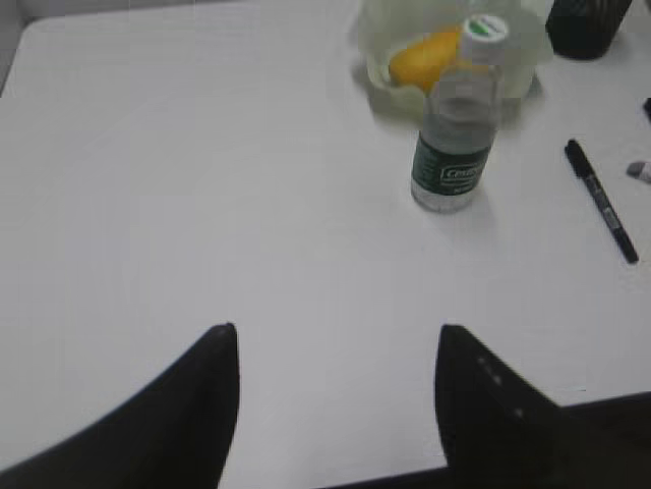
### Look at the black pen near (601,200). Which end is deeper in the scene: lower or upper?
The upper end

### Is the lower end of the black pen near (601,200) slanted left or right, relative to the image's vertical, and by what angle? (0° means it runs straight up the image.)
29° right

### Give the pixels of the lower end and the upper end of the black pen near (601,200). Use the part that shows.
(636,262) and (568,141)

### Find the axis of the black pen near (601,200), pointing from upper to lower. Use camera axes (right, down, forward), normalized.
[0.13, 0.83, -0.54]

